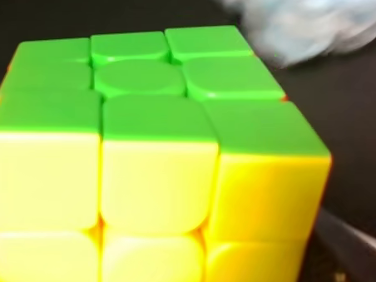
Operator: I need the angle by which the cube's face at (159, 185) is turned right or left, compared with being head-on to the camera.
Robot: 5° right.
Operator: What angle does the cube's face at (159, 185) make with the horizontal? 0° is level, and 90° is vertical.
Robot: 44°.
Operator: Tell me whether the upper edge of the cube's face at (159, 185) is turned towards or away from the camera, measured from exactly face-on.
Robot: Towards.
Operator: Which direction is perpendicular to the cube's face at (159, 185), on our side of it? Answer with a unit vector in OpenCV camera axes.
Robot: [0.12, 0.54, -0.83]
